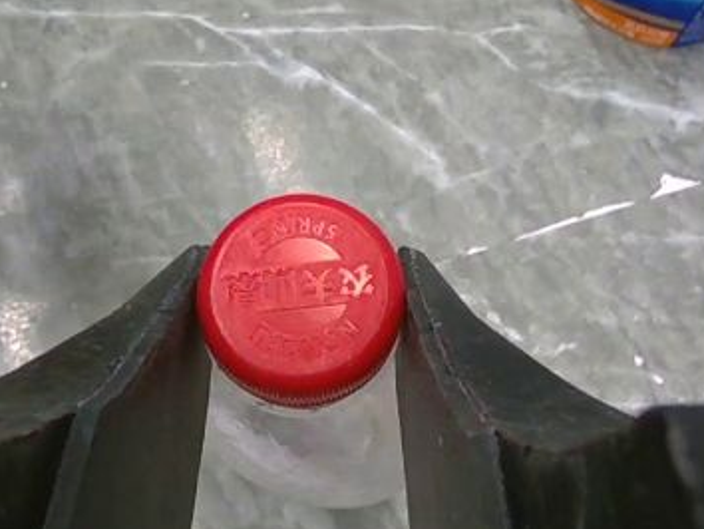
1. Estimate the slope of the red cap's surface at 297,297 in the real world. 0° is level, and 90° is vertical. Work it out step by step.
Normal (right, down, forward): [0.00, -0.42, -0.91]
Up: [0.07, -0.31, -0.95]
Result: 8°
